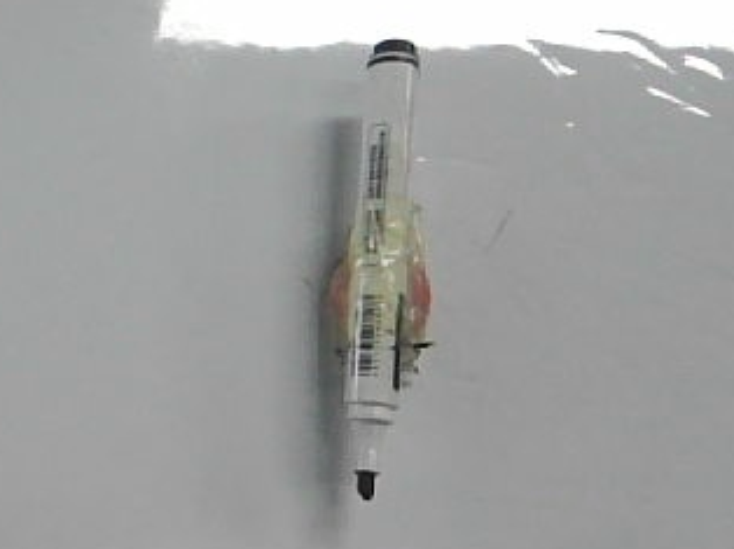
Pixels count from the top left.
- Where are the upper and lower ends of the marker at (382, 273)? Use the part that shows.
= (394, 40) and (372, 499)
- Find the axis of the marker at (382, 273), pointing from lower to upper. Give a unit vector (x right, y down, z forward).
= (0.04, -0.96, 0.27)
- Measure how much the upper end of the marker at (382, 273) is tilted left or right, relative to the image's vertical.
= 3° right.
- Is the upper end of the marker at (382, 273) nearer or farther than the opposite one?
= Farther.
